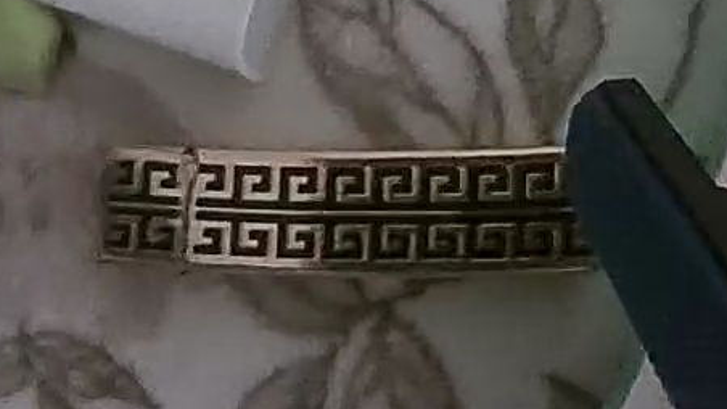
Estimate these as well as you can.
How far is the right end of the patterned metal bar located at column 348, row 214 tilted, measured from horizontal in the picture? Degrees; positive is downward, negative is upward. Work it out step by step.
Ends: right column 594, row 208; left column 101, row 204
Result: 0

